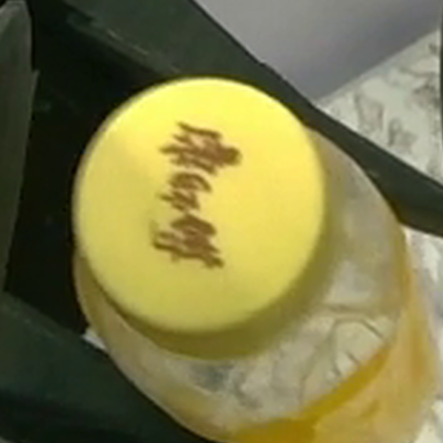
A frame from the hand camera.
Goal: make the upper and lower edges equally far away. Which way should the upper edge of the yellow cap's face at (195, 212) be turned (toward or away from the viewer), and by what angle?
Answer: turn it toward the viewer by 13 degrees
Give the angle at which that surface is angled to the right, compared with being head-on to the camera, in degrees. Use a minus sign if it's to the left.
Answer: -9
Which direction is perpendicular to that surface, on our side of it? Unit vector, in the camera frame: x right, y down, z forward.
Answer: (-0.13, -0.21, -0.97)
